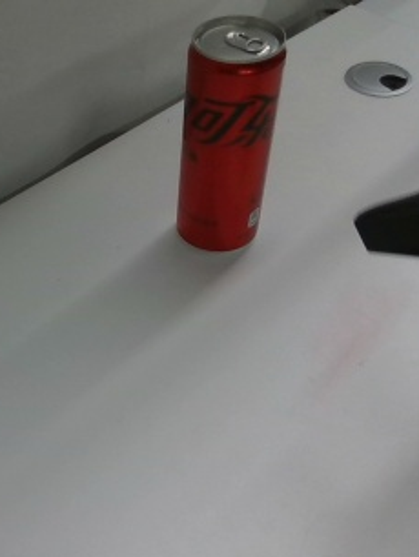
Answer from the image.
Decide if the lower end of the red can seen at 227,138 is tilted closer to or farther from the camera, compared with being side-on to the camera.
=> farther
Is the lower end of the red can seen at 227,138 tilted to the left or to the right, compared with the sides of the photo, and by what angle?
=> 7 degrees left
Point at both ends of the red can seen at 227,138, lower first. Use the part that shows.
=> 214,250 and 241,16
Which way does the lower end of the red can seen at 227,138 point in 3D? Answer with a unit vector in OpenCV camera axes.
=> [-0.08, 0.79, 0.61]
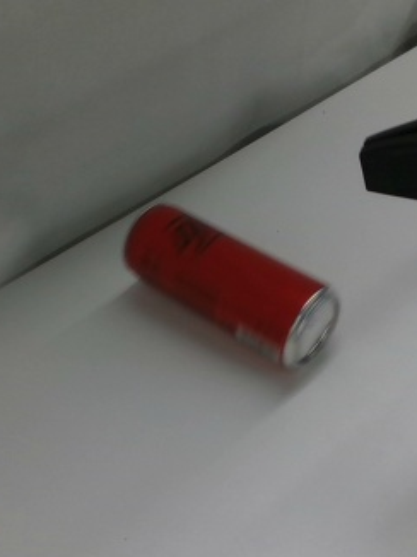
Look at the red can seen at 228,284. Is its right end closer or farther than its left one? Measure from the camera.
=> closer
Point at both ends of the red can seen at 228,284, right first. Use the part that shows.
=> 324,342 and 133,226
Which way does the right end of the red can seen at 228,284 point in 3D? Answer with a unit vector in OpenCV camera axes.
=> [0.76, 0.46, -0.46]
